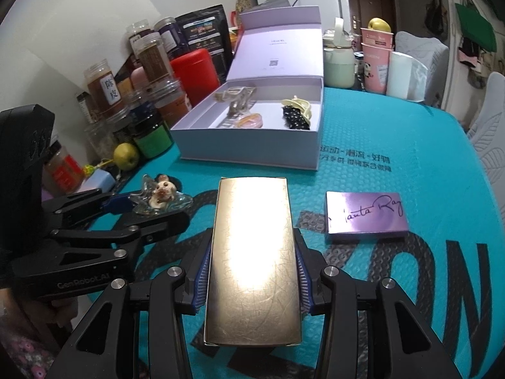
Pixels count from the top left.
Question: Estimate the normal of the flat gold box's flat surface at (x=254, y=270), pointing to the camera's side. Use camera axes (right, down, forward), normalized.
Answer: (-0.06, -0.63, -0.78)

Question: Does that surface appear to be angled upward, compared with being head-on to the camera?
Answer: Yes.

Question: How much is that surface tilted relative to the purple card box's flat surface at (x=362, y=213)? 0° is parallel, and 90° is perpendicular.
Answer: 9 degrees.

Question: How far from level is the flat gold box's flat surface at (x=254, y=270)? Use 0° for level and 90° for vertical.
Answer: 8 degrees.

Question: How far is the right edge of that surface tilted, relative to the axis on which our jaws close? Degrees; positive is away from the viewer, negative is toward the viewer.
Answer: -3

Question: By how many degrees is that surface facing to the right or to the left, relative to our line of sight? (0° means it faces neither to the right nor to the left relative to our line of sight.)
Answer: To the left by 3 degrees.

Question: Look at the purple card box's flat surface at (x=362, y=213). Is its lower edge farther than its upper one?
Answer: No.

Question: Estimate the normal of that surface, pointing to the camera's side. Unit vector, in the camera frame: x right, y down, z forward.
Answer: (-0.20, -0.64, -0.74)

